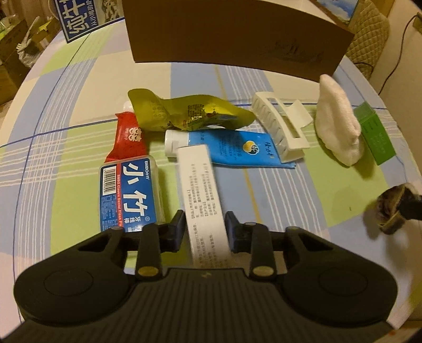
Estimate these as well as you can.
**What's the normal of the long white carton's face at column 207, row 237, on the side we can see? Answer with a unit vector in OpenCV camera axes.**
(0.04, -0.41, -0.91)

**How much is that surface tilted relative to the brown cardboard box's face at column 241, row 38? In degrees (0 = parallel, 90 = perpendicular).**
89 degrees

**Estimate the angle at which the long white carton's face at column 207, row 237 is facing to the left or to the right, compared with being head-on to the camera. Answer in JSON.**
{"direction": "right", "degrees": 1}

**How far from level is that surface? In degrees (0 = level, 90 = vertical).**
2 degrees

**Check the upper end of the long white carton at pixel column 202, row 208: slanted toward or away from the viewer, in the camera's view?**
away

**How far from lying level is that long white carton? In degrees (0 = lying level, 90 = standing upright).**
5 degrees

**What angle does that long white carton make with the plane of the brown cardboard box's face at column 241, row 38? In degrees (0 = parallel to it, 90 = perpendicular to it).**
78 degrees

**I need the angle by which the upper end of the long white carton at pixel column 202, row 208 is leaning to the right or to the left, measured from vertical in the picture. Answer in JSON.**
{"direction": "left", "degrees": 11}

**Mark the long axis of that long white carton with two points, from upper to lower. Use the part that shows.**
column 190, row 145 and column 214, row 269

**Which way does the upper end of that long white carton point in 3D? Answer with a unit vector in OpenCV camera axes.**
(-0.19, -0.86, 0.46)

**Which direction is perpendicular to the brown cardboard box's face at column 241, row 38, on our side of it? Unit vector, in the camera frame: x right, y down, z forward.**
(-0.01, 0.92, -0.40)

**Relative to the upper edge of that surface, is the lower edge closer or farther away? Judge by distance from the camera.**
farther away

